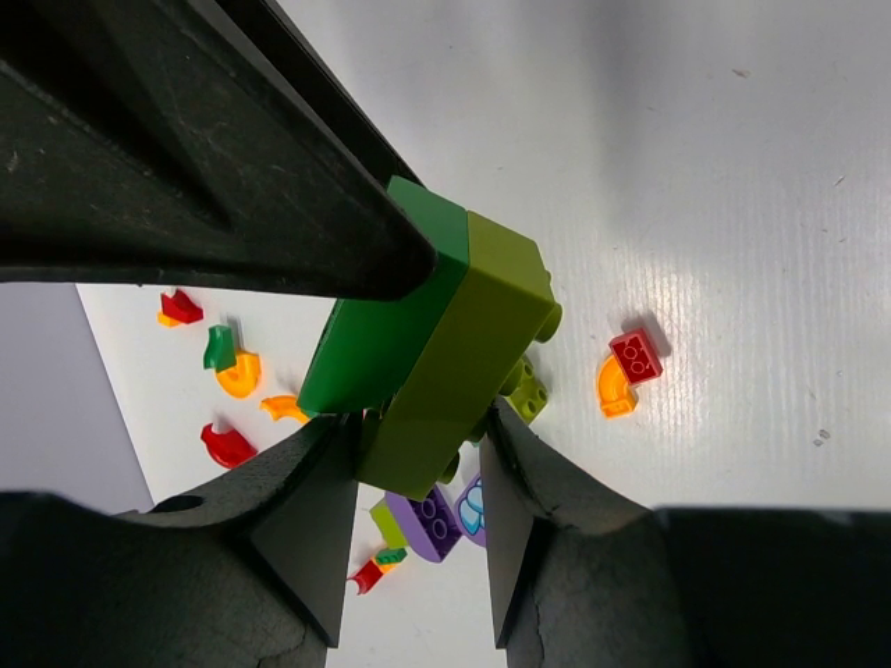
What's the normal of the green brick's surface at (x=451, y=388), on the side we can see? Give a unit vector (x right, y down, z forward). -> [-0.01, 0.57, -0.82]
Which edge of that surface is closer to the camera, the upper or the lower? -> Upper.
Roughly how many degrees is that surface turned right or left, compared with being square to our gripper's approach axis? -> 0°.
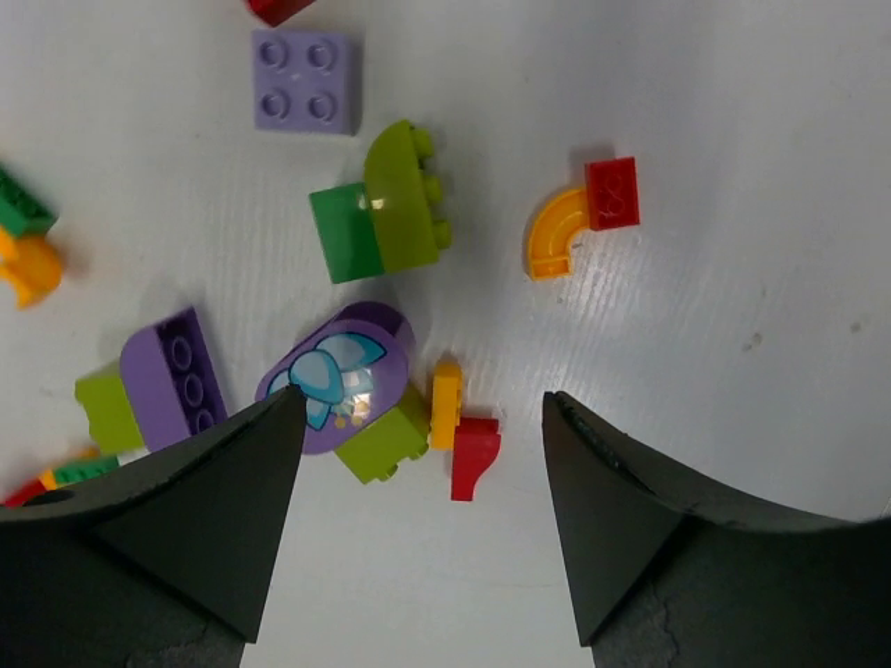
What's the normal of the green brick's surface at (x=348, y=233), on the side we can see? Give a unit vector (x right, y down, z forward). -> [-0.08, 0.29, -0.96]
